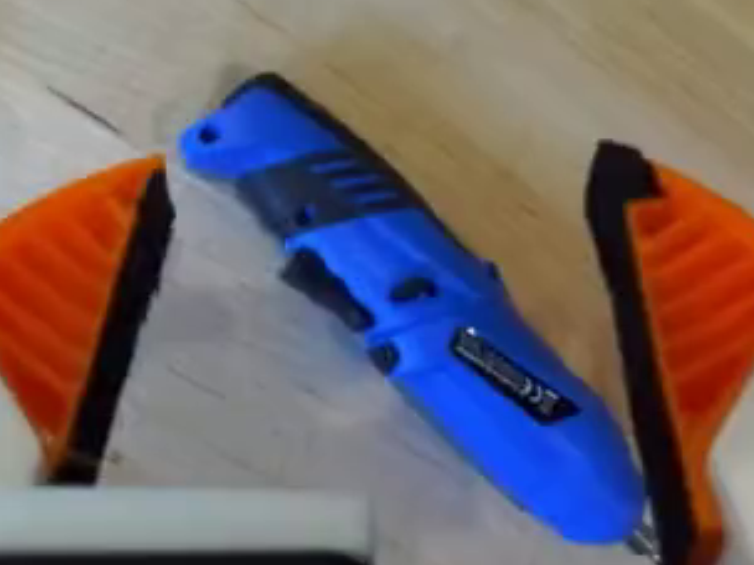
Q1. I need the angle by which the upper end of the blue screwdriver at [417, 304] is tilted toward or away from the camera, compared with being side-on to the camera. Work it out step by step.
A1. Ends: upper [226, 92]; lower [630, 539]
Axis, lower to upper (right, down, forward): (-0.67, -0.74, -0.07)
Result: 7 deg toward the camera

